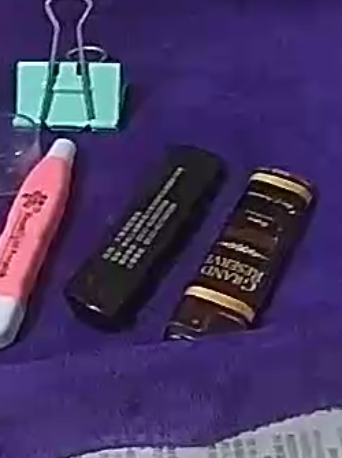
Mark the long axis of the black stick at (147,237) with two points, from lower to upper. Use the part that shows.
(85,324) and (210,151)
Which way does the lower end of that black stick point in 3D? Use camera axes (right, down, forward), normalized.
x=-0.47, y=0.67, z=-0.57
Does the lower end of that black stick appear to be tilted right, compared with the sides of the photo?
nope
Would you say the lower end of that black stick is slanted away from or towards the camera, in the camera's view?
towards the camera
